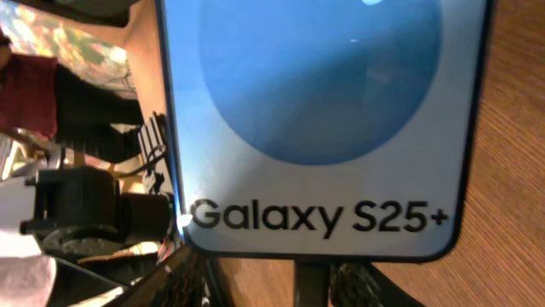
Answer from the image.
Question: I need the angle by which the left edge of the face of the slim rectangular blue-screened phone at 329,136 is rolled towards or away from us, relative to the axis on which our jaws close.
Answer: Away from us by 7°.

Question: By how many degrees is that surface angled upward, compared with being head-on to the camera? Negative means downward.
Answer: -11

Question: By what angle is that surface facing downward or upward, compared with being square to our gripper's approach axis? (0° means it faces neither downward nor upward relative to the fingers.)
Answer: Upward by 10°.

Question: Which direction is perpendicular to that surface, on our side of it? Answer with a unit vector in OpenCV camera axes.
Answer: (-0.12, 0.26, -0.96)

